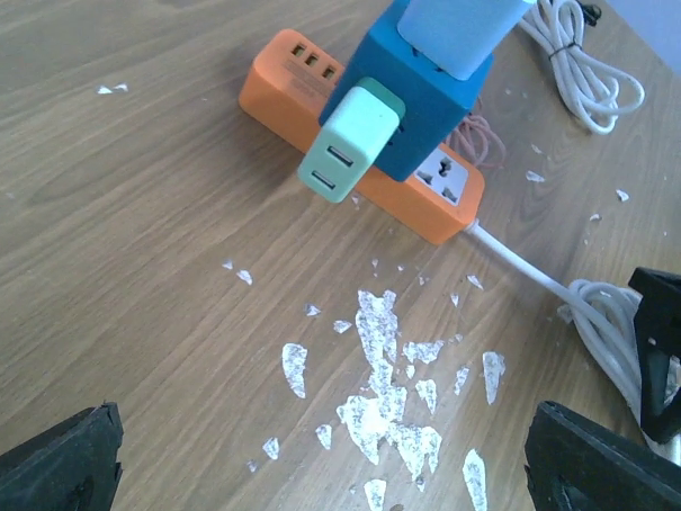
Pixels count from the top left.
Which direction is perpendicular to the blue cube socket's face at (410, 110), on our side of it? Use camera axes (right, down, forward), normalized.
x=-0.38, y=0.71, z=-0.59
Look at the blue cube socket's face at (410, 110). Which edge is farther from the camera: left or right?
left
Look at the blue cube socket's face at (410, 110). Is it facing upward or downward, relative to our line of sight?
down
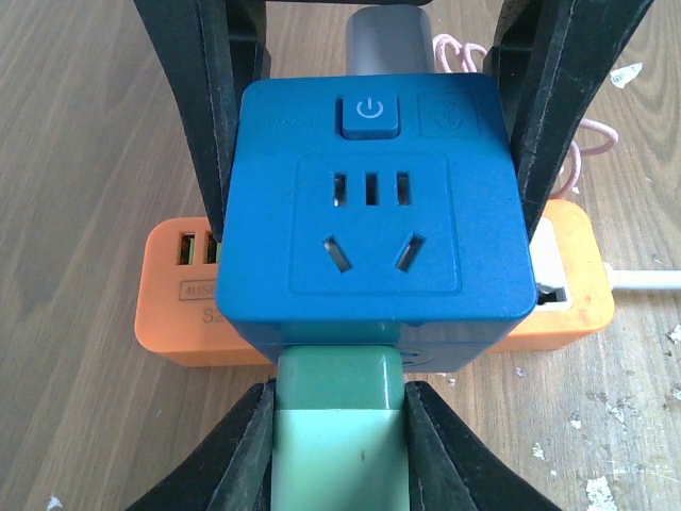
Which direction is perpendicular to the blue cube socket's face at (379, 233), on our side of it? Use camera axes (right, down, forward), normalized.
x=-0.04, y=-0.42, z=-0.91
